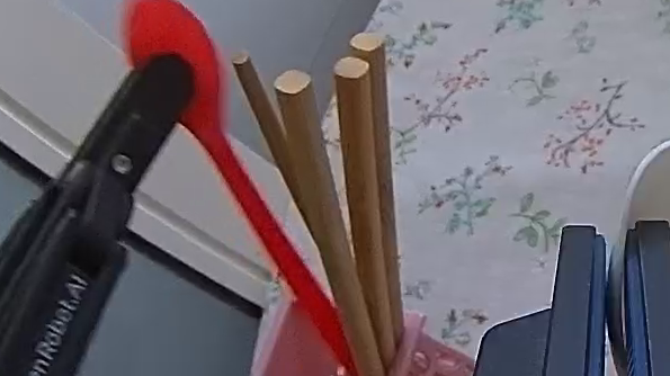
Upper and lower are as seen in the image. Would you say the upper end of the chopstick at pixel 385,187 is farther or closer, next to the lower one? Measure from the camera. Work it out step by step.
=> Ends: upper 376,32; lower 399,342
Axis, lower to upper (right, down, forward): x=-0.08, y=-0.72, z=-0.69
Result: closer
